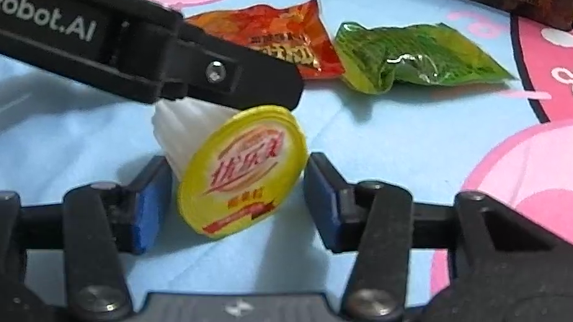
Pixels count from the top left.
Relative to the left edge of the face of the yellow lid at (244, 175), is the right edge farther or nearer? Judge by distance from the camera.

farther

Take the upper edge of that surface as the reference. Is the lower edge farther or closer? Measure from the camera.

farther

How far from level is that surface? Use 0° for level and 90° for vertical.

89 degrees

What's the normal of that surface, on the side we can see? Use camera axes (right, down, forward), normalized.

[0.56, 0.60, -0.57]

